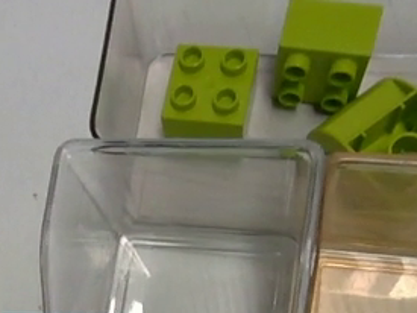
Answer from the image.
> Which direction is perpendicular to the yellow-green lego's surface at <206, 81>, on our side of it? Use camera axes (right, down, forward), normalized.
x=-0.02, y=-0.48, z=-0.88
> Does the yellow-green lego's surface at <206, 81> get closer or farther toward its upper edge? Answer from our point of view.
farther
